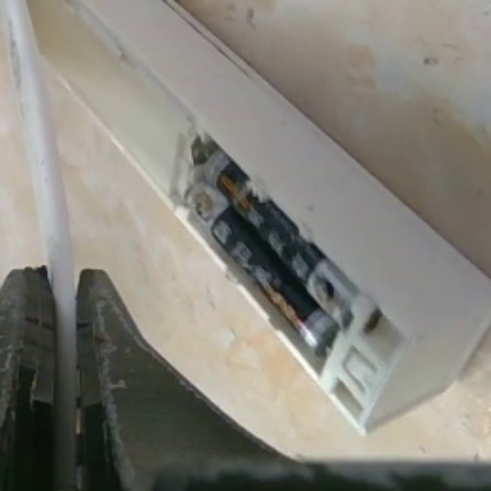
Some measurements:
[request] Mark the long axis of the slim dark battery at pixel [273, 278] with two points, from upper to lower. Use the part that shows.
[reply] [217, 215] and [331, 344]
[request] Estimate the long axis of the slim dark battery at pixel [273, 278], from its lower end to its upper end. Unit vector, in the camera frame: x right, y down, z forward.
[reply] [-0.59, -0.68, 0.43]
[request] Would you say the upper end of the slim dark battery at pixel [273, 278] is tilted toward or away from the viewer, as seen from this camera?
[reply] away
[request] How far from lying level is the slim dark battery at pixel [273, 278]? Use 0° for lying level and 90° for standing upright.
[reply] 1°
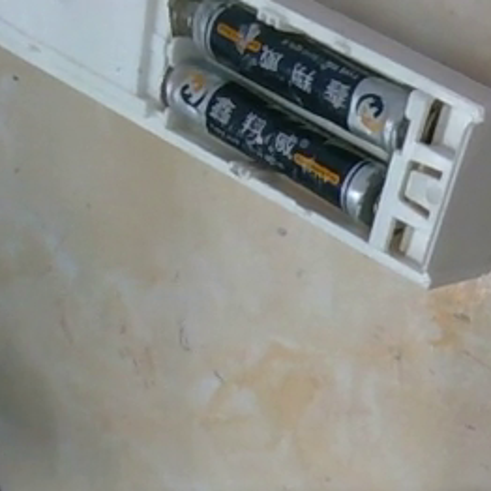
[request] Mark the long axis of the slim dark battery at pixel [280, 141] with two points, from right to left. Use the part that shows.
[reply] [382, 198] and [165, 76]
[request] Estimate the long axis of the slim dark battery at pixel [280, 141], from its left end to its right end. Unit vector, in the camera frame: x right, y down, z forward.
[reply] [0.68, 0.41, -0.60]
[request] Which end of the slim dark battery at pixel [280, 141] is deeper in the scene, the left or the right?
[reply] left
